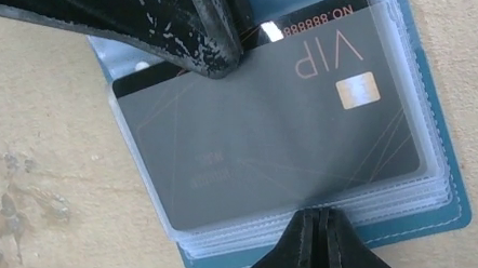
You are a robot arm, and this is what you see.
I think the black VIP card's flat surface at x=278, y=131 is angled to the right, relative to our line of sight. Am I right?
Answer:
Nope
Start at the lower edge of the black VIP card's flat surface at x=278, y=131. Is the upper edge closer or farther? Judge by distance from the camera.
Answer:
Closer
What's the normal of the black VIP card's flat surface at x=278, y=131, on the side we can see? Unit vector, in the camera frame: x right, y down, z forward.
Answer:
(-0.32, 0.31, -0.90)
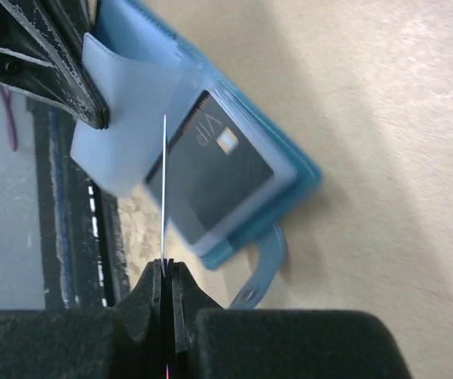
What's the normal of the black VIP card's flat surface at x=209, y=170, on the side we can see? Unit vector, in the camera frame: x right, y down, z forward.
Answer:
(-0.56, 0.33, -0.76)
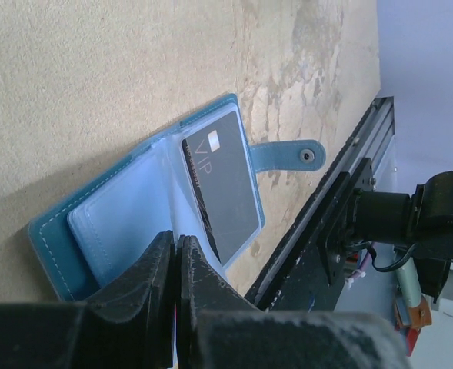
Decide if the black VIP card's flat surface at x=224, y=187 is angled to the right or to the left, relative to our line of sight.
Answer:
Right
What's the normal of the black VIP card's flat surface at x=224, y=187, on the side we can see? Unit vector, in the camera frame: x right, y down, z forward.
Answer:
(0.79, 0.06, -0.61)
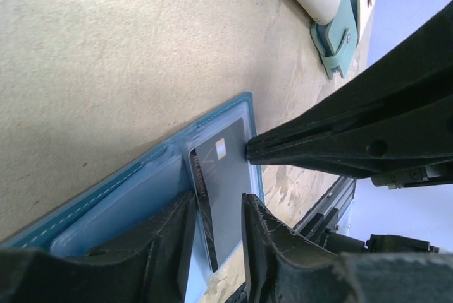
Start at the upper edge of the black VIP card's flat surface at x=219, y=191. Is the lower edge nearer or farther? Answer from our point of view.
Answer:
Farther
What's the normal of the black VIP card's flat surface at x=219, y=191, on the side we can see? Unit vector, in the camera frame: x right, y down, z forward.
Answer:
(0.81, 0.13, -0.57)
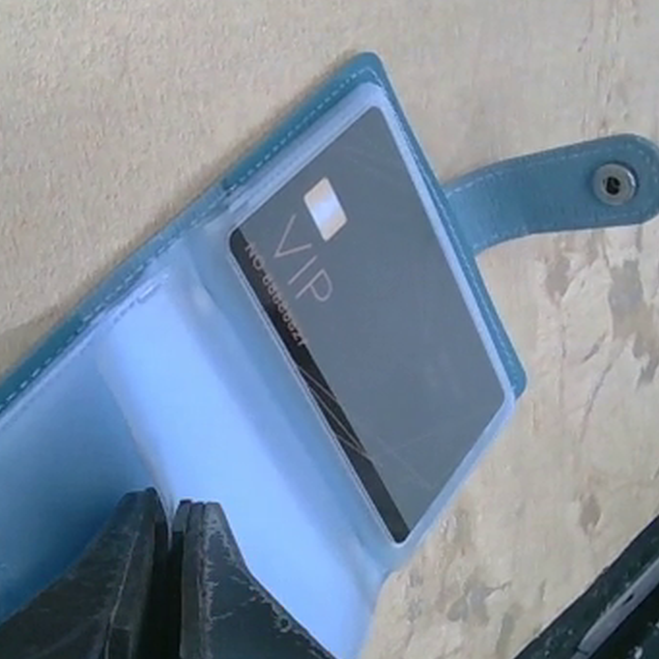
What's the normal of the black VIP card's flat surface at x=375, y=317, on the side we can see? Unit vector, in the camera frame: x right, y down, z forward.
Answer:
(0.71, -0.02, -0.71)
